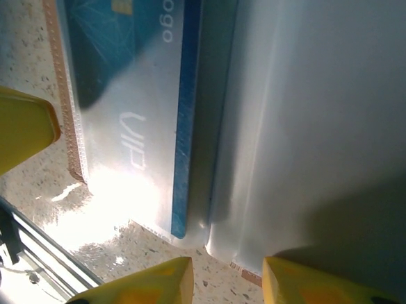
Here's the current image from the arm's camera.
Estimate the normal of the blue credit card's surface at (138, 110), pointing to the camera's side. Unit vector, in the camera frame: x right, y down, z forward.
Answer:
(-0.59, 0.32, -0.74)
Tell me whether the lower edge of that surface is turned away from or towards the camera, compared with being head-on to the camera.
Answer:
Away
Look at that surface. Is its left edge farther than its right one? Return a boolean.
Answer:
True
